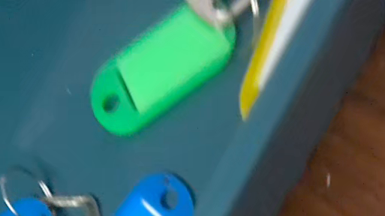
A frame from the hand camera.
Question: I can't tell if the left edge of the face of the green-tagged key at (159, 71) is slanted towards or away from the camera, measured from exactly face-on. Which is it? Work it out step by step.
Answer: Normal (right, down, forward): (-0.28, -0.39, -0.88)
Result: Away.

